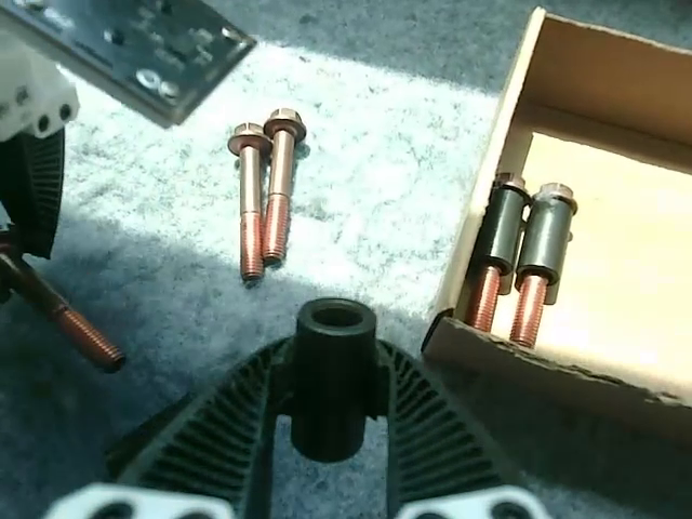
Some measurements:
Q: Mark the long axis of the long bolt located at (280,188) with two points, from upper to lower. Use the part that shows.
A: (288,109) and (273,264)
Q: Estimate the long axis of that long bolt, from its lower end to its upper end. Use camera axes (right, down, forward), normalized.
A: x=0.04, y=-0.93, z=0.37
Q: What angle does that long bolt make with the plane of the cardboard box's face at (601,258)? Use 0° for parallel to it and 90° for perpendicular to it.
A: 5°
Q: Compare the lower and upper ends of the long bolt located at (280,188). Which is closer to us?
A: lower
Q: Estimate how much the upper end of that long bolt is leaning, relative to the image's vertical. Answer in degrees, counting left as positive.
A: -6
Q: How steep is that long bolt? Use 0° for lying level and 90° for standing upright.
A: 5°
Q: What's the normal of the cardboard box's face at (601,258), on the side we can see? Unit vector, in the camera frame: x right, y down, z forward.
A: x=0.01, y=-0.44, z=-0.90
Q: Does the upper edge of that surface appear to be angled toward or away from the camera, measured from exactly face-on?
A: away
